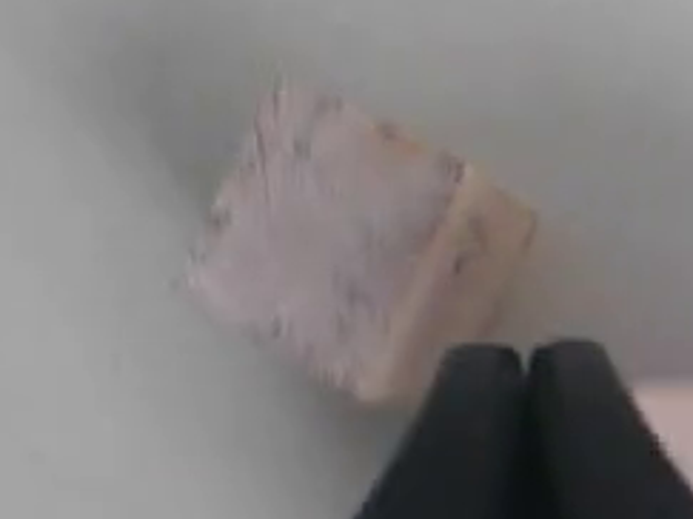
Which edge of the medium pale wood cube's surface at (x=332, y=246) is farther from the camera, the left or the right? Left
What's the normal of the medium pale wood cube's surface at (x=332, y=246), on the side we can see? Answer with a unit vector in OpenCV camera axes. x=-0.40, y=-0.14, z=-0.90
